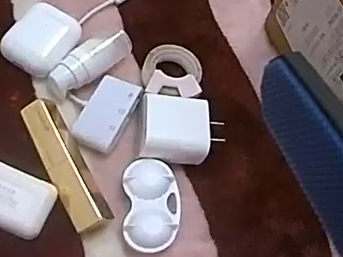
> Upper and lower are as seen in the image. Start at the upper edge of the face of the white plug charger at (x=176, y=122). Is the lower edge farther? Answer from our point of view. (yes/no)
No.
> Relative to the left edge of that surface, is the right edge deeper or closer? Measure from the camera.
Deeper.
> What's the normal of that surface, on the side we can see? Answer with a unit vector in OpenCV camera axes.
[0.29, -0.46, -0.84]
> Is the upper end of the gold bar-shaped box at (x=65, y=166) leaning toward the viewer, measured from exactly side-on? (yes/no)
No.
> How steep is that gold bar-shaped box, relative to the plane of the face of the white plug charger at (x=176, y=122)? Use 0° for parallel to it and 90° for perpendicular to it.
2°.
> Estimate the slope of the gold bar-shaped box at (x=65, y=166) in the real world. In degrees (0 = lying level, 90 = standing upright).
1°.
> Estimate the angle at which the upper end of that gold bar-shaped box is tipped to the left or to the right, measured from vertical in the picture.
Left by 26°.
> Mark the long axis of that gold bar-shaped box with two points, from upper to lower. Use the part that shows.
(x=34, y=100) and (x=97, y=230)
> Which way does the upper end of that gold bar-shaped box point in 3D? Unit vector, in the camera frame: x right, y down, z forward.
[-0.50, -0.80, 0.32]
